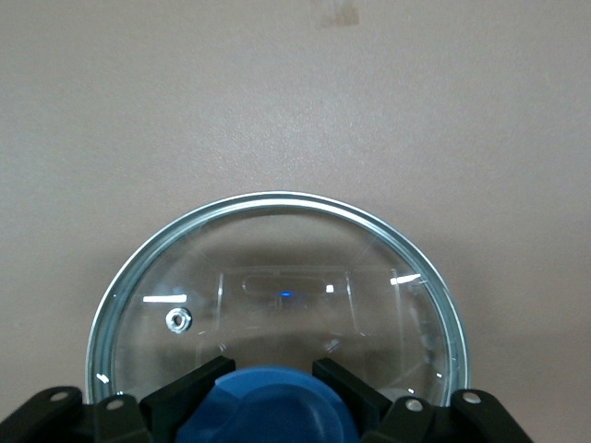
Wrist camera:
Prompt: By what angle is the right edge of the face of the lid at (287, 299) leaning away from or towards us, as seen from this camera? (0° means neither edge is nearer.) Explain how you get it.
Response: Normal (right, down, forward): (0.00, 0.04, -1.00)
Result: 1° towards

